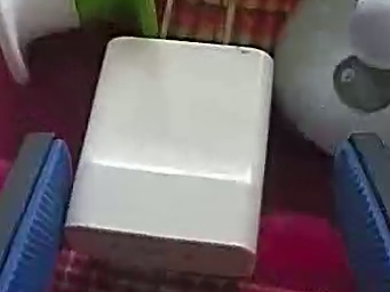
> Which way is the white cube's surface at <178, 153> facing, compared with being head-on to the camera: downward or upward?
Upward
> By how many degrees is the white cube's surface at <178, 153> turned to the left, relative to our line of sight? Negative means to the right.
2
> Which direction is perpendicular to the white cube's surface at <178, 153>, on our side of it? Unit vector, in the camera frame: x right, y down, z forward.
(-0.02, -0.41, -0.91)
